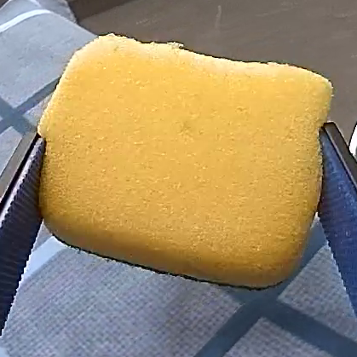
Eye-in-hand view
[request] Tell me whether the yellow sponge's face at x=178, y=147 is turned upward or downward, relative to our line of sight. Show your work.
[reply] Normal (right, down, forward): [-0.06, -0.37, -0.93]
Result: upward
